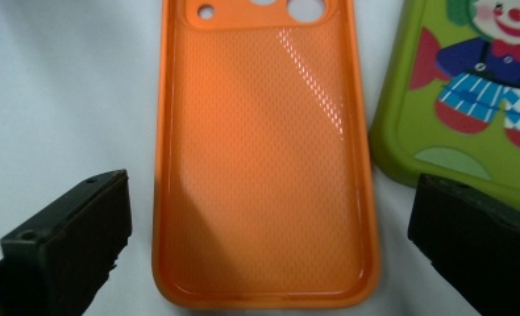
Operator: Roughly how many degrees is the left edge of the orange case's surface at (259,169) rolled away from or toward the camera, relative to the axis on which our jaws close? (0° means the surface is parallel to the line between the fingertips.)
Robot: away from the camera by 5 degrees
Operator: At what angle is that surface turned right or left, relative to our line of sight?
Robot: left by 1 degree
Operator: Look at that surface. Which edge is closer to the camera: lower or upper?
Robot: the lower edge
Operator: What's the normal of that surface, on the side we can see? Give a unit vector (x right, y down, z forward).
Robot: x=-0.01, y=-0.23, z=-0.97
